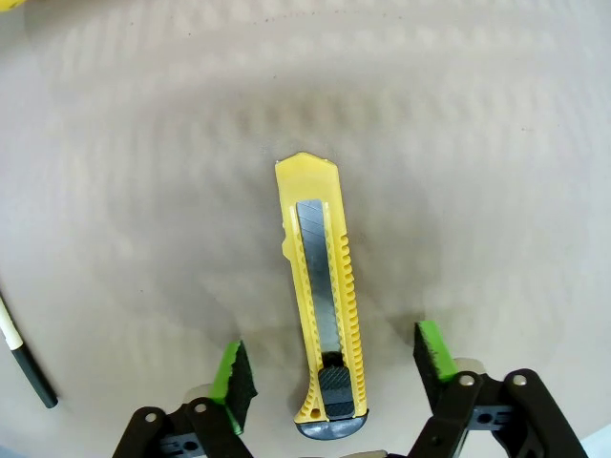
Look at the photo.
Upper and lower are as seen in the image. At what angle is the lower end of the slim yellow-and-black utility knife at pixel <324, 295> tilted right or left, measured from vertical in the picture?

8 degrees right

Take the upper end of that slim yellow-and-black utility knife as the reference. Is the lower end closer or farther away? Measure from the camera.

Farther away

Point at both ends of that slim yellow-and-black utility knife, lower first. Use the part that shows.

<343, 438> and <304, 152>

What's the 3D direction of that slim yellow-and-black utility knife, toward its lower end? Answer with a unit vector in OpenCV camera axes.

[0.14, 0.96, 0.26]

